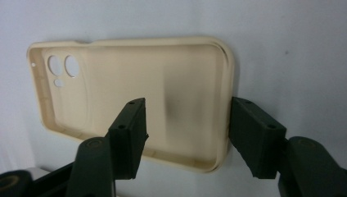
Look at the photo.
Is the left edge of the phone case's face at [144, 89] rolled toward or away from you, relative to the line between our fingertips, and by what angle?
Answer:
24° away.
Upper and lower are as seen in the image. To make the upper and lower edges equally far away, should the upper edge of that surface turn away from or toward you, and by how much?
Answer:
Turn it 13° away from me.
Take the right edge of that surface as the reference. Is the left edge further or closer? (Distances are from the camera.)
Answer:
Further.
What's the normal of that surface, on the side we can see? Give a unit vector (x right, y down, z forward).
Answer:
(-0.40, 0.24, -0.88)
